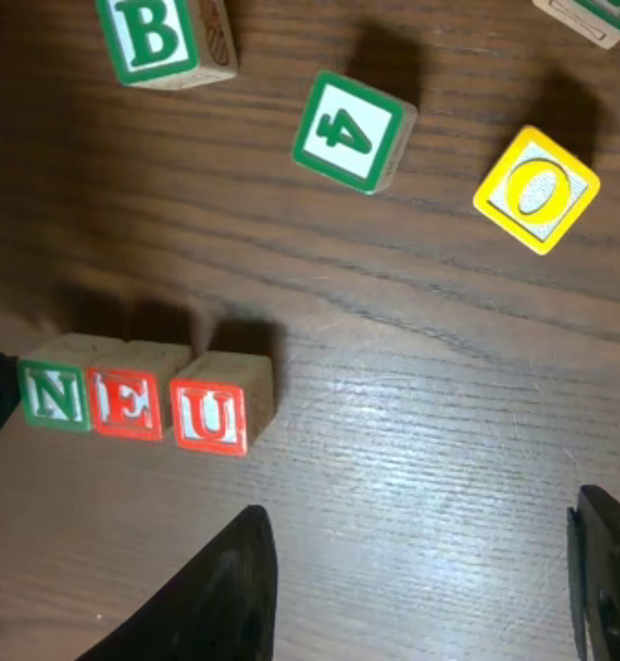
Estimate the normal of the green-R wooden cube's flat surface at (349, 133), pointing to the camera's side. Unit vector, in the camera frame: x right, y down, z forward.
(-0.31, 0.33, -0.89)

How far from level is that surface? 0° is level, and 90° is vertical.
0 deg

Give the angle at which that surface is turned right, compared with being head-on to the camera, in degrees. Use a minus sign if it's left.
-14

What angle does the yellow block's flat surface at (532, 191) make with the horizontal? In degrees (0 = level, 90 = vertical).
1 deg

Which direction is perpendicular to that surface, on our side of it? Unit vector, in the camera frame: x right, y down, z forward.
(-0.30, 0.31, -0.90)

